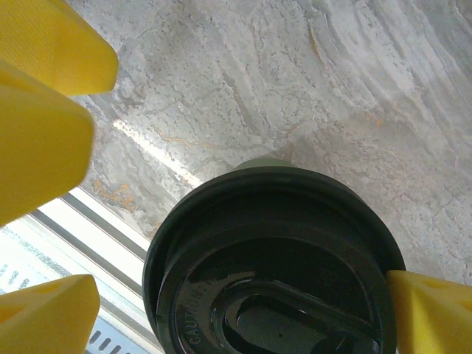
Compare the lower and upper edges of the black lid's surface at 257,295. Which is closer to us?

The upper edge

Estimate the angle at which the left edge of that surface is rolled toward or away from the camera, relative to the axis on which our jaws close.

6° away from the camera

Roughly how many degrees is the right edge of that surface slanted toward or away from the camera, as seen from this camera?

4° toward the camera

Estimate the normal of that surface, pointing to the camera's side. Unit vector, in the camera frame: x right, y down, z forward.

x=-0.12, y=0.23, z=-0.97

